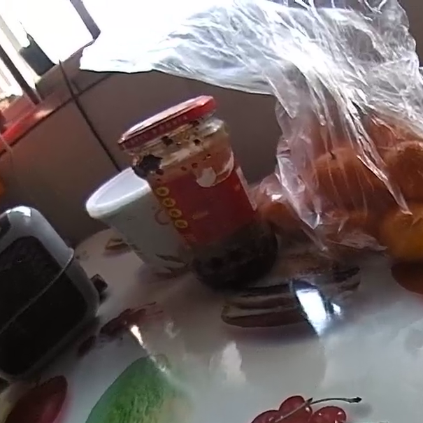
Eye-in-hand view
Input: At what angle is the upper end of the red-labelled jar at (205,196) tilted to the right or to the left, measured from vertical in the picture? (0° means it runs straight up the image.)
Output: 26 degrees left
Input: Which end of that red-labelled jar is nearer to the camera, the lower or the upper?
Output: upper
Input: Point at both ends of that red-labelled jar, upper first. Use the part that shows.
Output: (162,111) and (246,283)
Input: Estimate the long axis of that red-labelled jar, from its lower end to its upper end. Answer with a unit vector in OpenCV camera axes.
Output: (-0.40, -0.85, -0.34)
